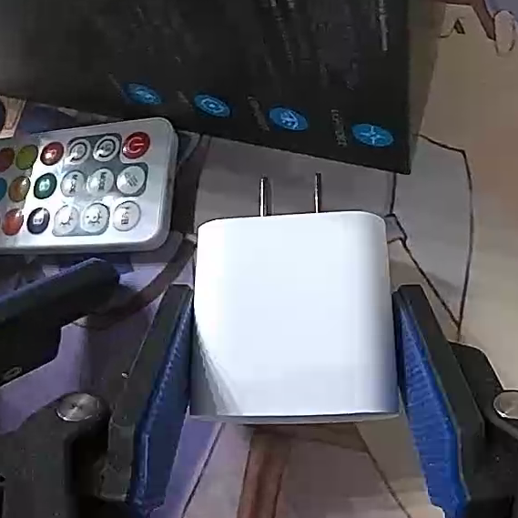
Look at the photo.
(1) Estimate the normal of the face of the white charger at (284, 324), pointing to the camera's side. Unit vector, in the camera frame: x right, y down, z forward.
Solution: (-0.18, -0.37, -0.91)
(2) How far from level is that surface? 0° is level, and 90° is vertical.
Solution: 4 degrees
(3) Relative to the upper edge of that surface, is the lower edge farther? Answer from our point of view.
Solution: no
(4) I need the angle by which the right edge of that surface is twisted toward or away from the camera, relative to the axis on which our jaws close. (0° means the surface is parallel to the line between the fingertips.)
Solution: 8 degrees toward the camera
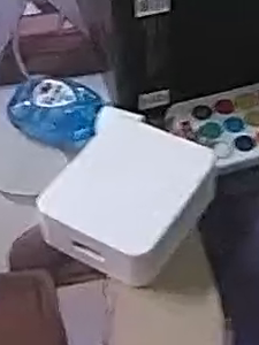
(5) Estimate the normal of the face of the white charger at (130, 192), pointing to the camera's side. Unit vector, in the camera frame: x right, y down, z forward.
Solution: (-0.02, -0.61, -0.79)
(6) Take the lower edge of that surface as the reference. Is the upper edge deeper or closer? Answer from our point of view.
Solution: deeper
